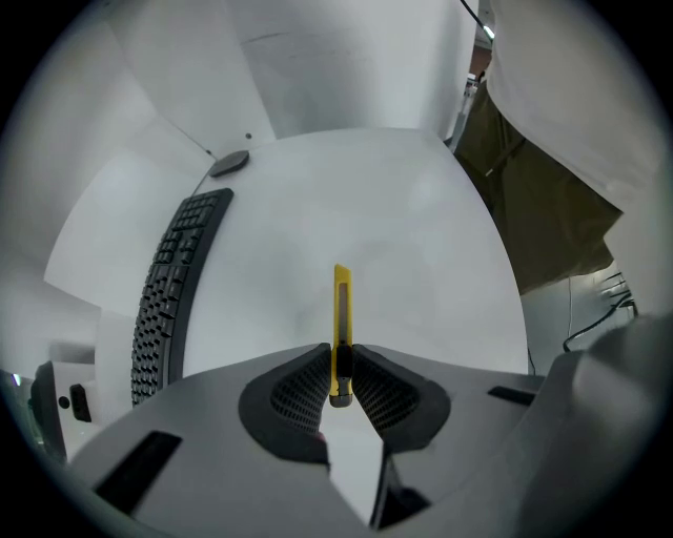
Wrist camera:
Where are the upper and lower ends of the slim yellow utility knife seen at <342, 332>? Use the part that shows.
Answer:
<344, 265> and <340, 407>
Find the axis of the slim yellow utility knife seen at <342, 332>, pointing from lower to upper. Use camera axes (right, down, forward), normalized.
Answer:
x=0.03, y=-0.95, z=0.31
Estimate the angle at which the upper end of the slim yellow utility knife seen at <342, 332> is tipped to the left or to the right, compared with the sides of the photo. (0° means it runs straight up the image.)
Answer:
To the right by 2°
